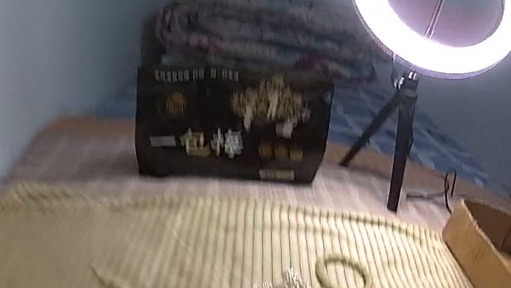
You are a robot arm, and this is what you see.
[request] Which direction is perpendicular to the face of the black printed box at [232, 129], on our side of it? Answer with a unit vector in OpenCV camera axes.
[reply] (0.19, 0.21, -0.96)
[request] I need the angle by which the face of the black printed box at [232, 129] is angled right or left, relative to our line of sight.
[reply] Right by 8 degrees.
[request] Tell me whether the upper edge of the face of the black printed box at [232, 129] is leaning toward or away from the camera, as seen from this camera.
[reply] Toward.
